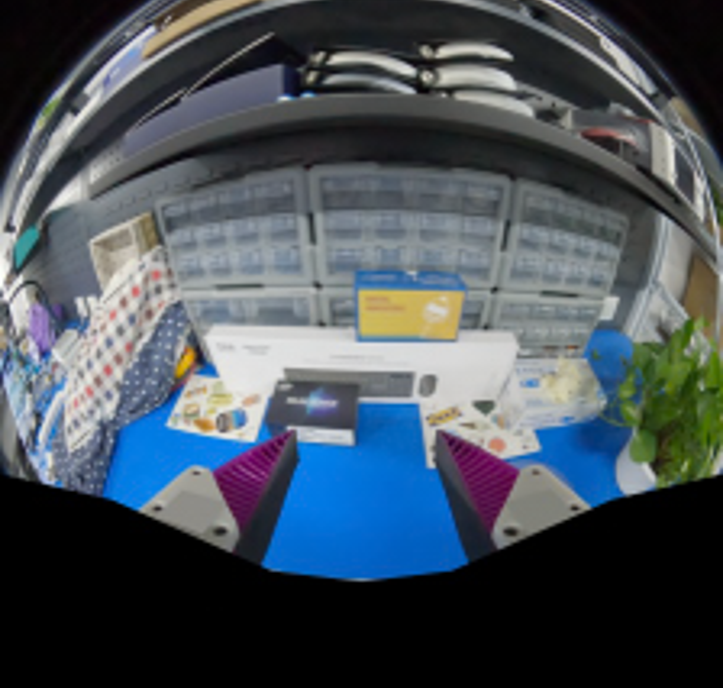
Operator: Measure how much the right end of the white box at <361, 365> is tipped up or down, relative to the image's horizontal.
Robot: Down by 5°
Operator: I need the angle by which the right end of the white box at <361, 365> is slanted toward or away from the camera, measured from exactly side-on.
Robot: Toward the camera by 2°
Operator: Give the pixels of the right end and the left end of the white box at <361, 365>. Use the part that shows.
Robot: <517, 374> and <206, 347>
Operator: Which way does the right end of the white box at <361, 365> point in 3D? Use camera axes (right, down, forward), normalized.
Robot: (1.00, 0.08, -0.04)
